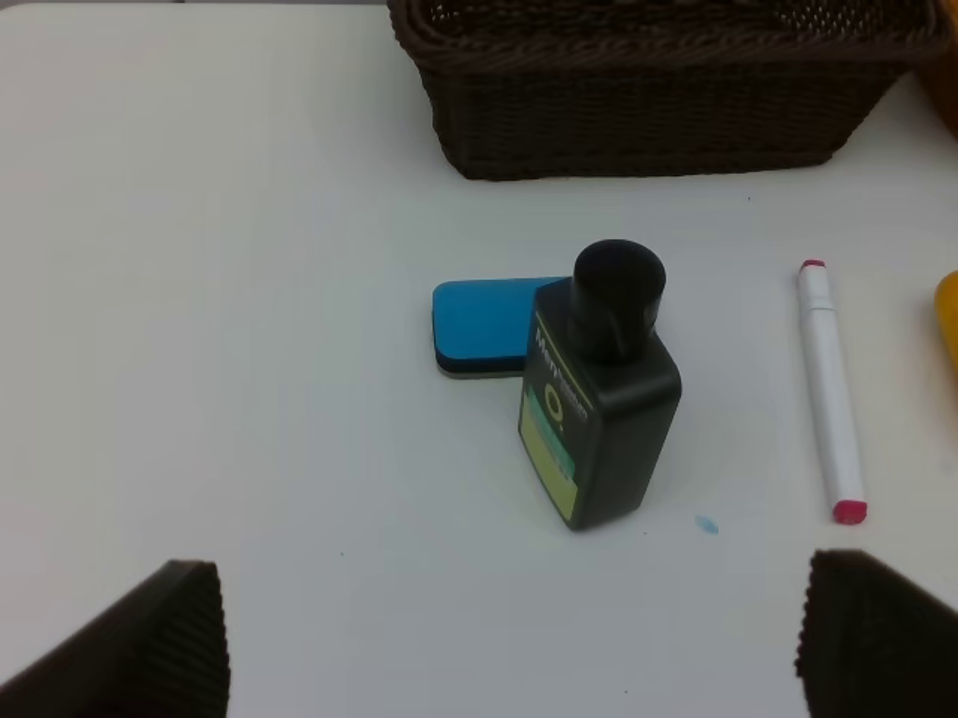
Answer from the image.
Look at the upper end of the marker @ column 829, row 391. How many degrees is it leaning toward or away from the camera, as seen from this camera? 36° away
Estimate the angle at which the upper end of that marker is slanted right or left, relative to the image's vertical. 9° left
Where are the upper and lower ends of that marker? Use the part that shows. column 809, row 260 and column 851, row 524
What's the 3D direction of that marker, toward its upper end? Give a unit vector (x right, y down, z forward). x=0.10, y=-0.79, z=0.60
